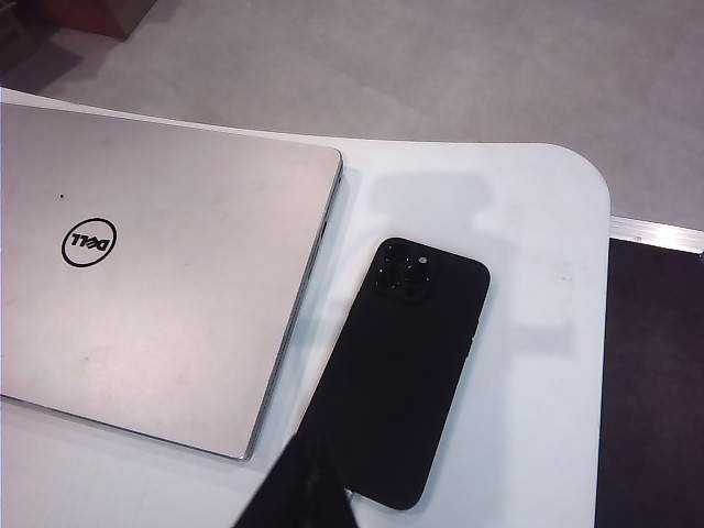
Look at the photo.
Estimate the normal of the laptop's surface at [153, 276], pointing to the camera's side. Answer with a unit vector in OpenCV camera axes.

(-0.10, -0.44, -0.89)

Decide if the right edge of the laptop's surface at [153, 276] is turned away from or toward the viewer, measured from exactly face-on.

Toward

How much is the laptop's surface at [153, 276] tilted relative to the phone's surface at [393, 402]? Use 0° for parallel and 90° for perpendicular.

1 deg

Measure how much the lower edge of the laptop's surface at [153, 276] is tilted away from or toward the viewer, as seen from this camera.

Toward by 27 deg

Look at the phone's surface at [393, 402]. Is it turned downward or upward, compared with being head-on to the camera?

Up

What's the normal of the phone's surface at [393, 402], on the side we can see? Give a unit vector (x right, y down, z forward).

(-0.11, -0.43, -0.90)

